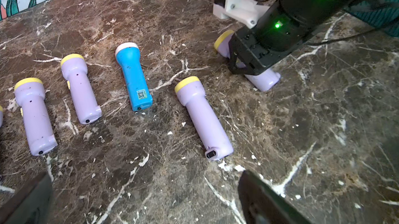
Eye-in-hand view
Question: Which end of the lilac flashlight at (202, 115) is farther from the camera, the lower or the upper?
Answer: The upper end

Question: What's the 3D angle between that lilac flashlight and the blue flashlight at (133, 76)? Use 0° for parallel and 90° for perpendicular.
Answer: 5 deg

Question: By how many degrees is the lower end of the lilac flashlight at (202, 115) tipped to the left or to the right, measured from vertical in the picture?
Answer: 27 deg to the right

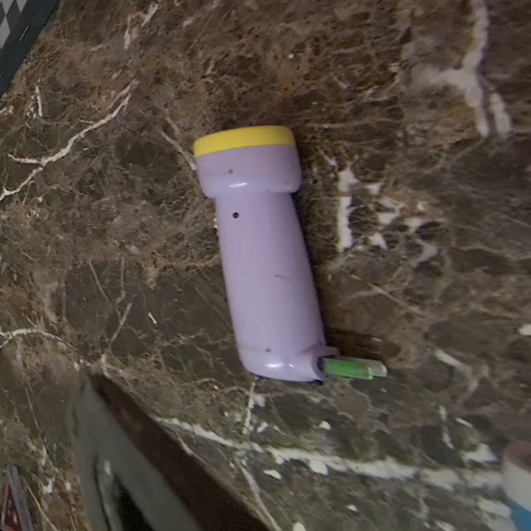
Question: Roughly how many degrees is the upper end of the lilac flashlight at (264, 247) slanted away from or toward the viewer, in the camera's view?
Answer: 2 deg toward the viewer

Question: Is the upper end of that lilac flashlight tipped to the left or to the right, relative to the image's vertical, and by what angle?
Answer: 9 deg to the left

